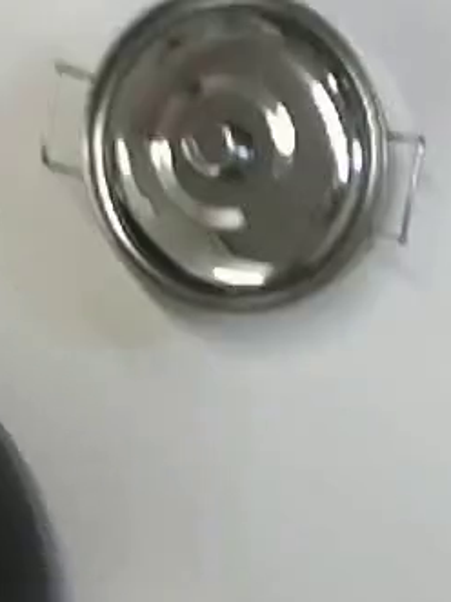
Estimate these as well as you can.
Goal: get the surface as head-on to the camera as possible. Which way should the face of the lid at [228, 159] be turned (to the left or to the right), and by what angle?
turn it right by 19°
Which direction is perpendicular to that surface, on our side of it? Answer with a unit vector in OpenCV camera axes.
x=-0.32, y=-0.02, z=-0.95
